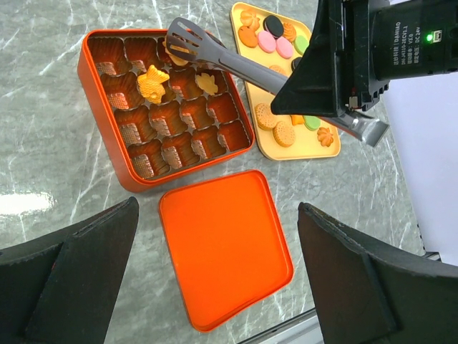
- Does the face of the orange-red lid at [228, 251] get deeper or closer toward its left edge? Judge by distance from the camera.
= Closer.
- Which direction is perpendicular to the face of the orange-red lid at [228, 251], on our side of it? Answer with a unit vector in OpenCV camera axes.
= (0.53, -0.23, -0.82)
